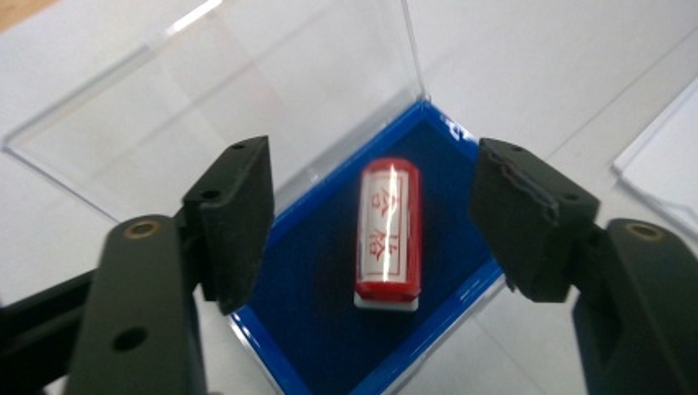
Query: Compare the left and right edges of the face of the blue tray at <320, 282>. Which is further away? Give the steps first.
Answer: Normal (right, down, forward): x=-0.09, y=-0.36, z=-0.93
Result: left
